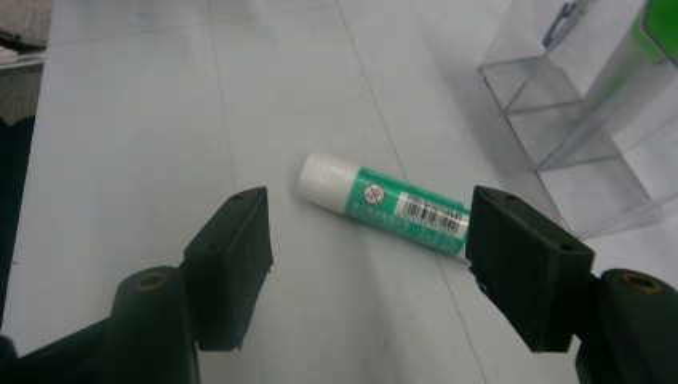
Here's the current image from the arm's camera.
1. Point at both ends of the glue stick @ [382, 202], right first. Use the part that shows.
[467, 234] and [302, 173]
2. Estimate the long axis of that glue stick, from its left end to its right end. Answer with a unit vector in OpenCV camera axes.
(0.93, 0.34, -0.14)
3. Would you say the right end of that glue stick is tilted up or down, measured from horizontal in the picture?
Down
